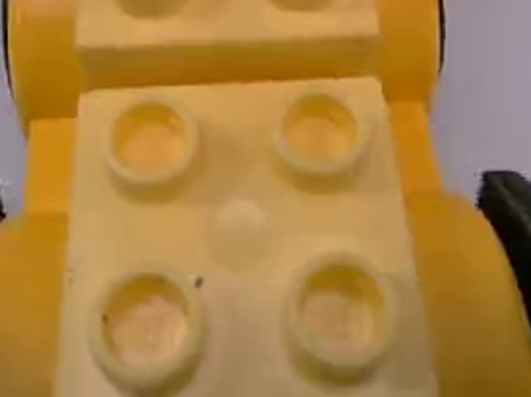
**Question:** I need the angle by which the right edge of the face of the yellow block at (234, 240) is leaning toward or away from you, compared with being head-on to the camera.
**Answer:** 0°.

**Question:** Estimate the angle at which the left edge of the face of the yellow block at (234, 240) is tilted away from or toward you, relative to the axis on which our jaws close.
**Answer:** Toward me by 2°.

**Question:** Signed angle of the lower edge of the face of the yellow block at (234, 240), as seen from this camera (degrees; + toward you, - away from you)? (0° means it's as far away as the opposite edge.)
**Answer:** 17

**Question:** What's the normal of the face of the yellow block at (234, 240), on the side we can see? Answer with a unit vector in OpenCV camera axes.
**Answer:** (0.04, -0.33, -0.94)

